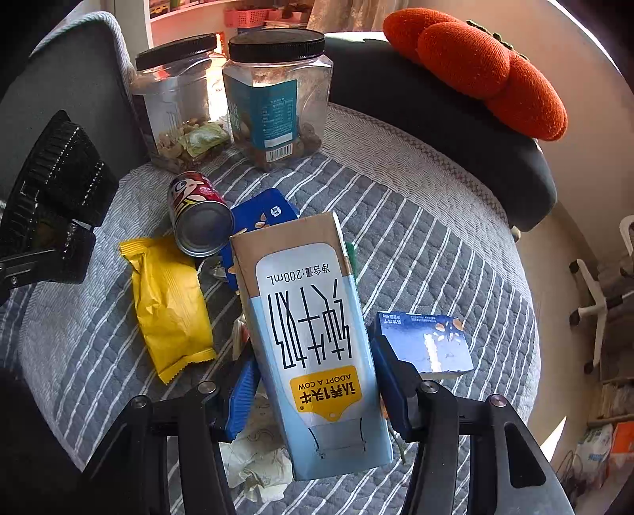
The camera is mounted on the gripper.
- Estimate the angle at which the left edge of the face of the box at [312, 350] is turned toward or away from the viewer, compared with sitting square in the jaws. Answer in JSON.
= {"direction": "away", "degrees": 1}
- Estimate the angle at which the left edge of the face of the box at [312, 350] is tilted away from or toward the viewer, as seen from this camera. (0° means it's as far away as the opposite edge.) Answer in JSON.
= {"direction": "away", "degrees": 2}
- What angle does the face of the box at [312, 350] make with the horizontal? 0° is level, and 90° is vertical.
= 14 deg.
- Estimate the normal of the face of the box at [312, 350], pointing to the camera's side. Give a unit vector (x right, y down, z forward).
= x=-0.02, y=-0.21, z=-0.98
